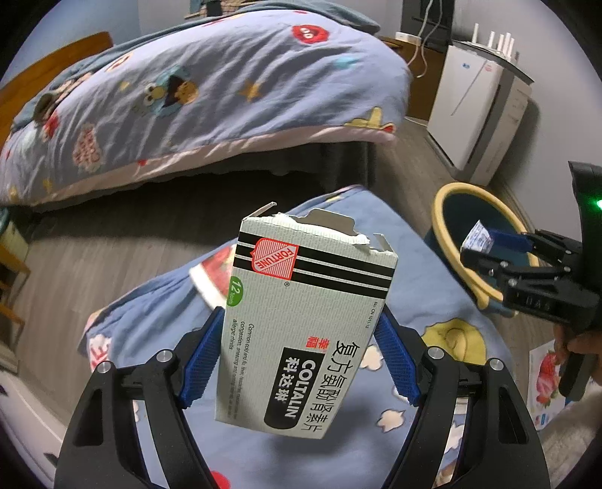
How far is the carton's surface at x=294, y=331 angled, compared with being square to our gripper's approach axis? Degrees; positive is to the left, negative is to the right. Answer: -1
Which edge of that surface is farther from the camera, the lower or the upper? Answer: Lower.
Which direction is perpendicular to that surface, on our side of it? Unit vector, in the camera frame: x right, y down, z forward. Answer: [0.03, 0.08, -1.00]
